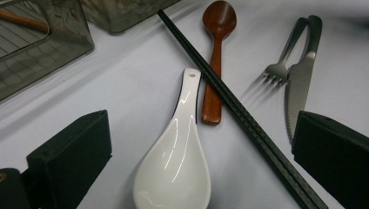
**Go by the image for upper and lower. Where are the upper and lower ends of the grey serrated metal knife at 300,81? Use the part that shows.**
320,16 and 283,138

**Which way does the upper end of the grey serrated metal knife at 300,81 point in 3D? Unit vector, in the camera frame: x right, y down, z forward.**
[0.52, -0.67, 0.53]

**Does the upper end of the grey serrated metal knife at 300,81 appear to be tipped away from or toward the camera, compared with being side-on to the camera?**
away from the camera

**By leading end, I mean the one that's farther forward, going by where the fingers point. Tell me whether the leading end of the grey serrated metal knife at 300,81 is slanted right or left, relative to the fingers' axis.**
right

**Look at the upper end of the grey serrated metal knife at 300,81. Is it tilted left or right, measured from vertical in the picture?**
right

